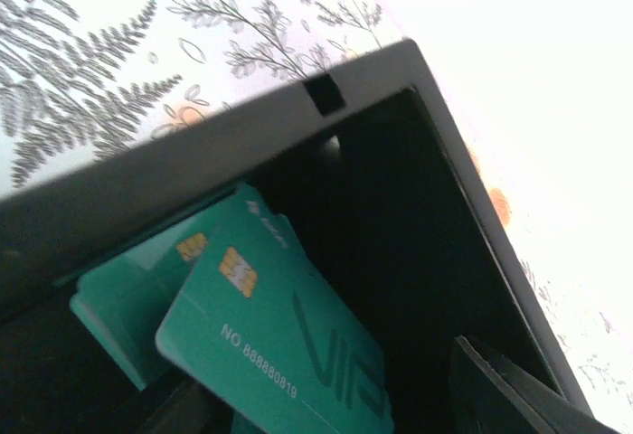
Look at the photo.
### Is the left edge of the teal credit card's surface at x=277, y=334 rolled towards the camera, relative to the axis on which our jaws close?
yes

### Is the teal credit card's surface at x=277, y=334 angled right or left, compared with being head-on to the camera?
right

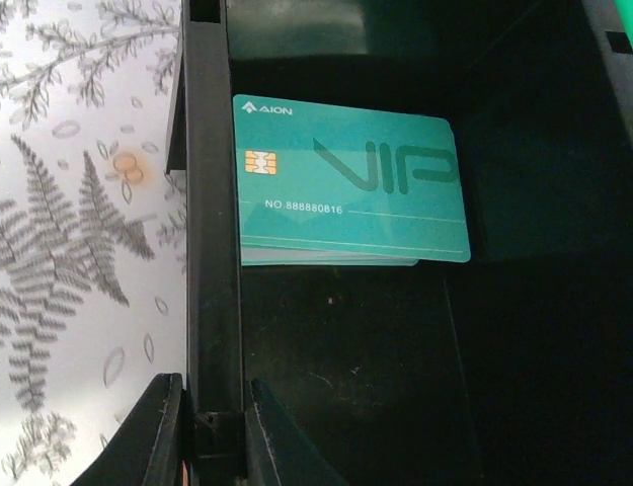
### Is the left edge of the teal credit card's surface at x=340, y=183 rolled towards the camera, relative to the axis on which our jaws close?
yes

